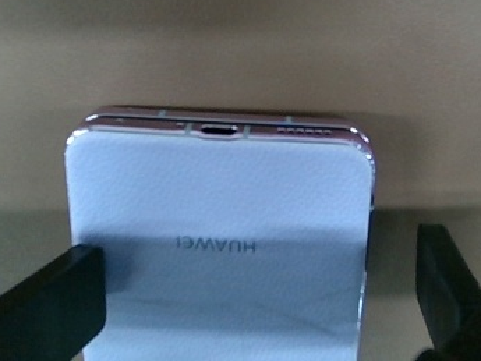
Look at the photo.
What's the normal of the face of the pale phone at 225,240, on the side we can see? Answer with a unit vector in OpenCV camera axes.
[-0.09, 0.51, -0.86]
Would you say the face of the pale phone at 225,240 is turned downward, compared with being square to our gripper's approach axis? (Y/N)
Y
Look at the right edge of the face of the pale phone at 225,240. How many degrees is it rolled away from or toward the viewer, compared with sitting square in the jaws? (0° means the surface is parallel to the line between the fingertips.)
0°
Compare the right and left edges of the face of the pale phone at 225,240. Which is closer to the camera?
right
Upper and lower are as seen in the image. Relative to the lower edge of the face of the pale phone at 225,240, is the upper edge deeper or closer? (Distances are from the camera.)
closer
